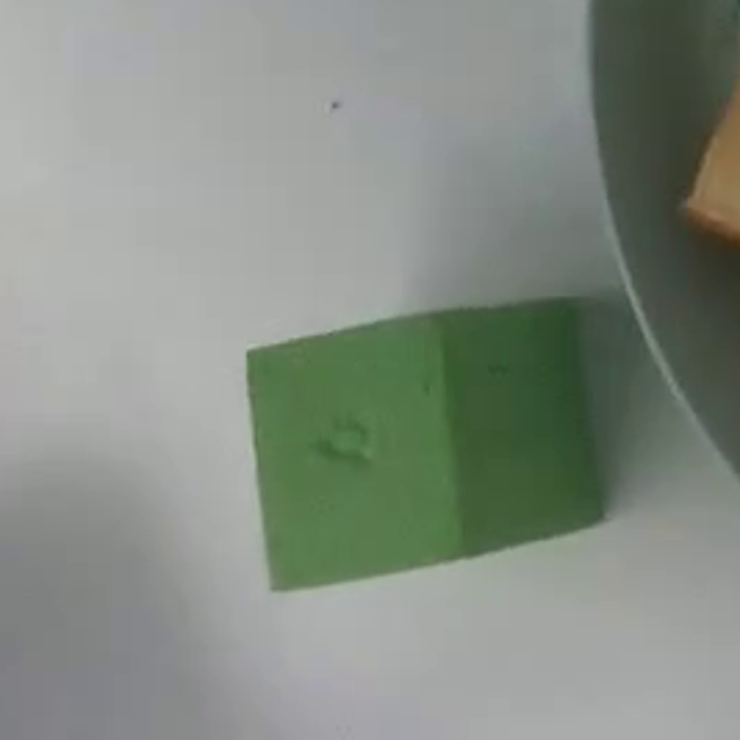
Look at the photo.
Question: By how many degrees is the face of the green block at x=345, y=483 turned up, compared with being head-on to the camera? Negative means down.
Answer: -6

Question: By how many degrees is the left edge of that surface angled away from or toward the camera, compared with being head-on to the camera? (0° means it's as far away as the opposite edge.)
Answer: Away by 38°

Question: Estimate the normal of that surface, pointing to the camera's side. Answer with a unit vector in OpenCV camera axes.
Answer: (-0.61, 0.05, -0.79)

